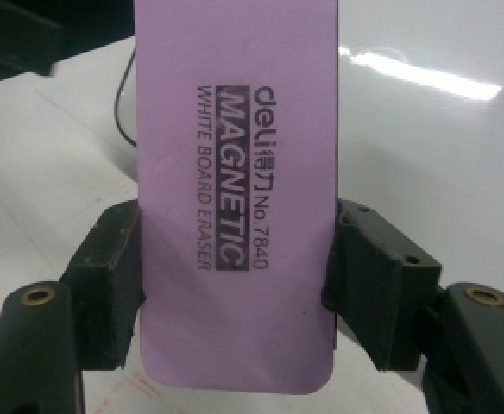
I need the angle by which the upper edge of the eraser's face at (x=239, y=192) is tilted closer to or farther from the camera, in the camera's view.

closer by 6 degrees

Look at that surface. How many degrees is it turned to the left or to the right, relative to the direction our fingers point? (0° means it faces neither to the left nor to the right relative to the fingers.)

left by 6 degrees

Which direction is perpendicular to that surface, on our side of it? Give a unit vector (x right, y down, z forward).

x=0.03, y=0.14, z=-0.99

